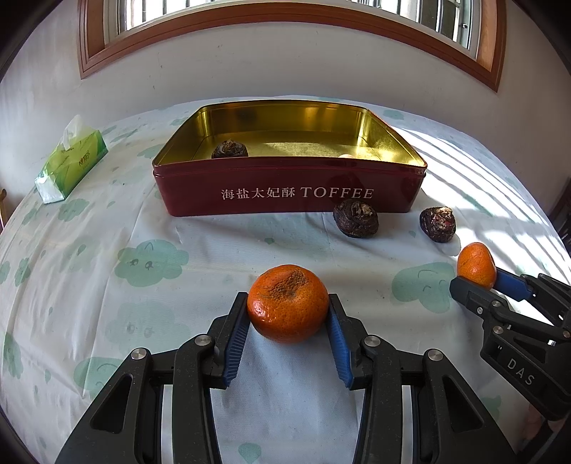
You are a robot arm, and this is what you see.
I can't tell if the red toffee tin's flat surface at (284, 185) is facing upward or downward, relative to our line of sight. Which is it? Down
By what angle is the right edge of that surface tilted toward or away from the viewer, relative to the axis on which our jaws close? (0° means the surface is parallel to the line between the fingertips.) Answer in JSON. {"direction": "away", "degrees": 3}
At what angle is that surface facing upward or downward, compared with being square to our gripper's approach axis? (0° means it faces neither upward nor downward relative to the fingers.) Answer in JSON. {"direction": "down", "degrees": 32}
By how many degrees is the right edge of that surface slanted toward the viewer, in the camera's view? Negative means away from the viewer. -4
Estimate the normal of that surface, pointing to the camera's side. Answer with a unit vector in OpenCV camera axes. [0.06, 0.71, -0.70]
